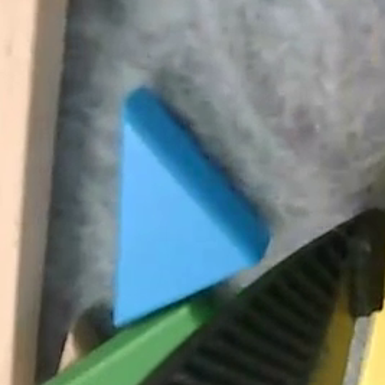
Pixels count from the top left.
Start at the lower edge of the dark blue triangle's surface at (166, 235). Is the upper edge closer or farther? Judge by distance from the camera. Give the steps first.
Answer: Normal (right, down, forward): [-0.36, 0.55, -0.76]
Result: Closer.
